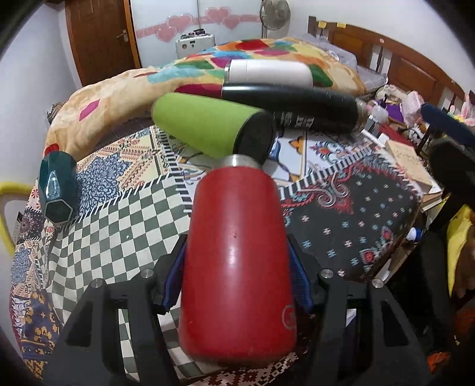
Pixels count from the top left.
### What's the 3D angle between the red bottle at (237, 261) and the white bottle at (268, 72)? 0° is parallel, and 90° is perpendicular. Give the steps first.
Ends: upper (240, 154); lower (233, 364)
Axis, lower to upper (right, down, forward): [0.03, -0.74, 0.68]
Other ends: right (313, 76); left (224, 71)
Other axis, left to right: [0.99, 0.06, -0.10]
Result: 85°

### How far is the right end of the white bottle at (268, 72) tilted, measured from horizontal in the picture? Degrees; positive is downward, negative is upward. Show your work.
Ends: right (313, 76); left (224, 71)
Result: 3

